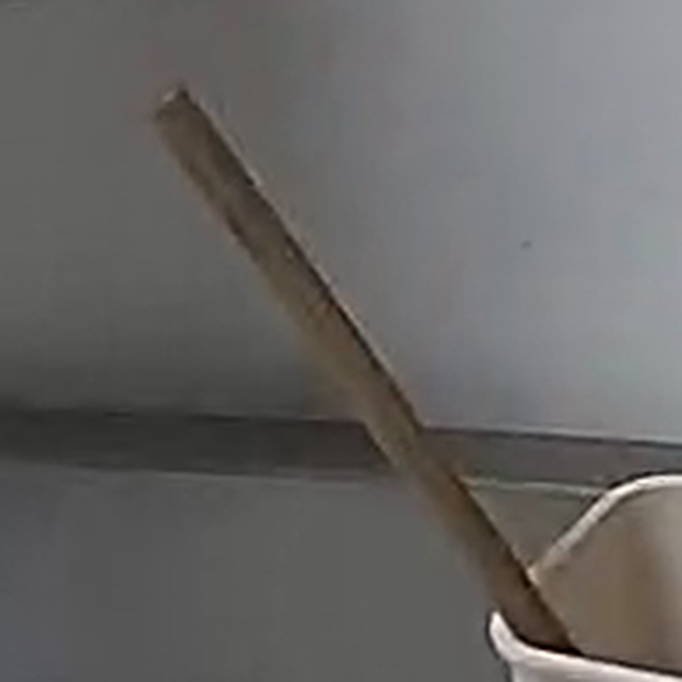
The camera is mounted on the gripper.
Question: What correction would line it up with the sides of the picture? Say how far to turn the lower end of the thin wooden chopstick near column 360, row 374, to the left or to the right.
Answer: Turn it 35° left.

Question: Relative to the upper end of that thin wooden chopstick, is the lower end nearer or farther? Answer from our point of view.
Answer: Farther.

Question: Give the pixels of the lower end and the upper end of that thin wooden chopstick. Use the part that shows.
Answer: column 560, row 655 and column 161, row 94

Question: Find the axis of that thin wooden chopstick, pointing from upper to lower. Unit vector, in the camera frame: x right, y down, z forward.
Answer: x=0.55, y=0.77, z=0.34

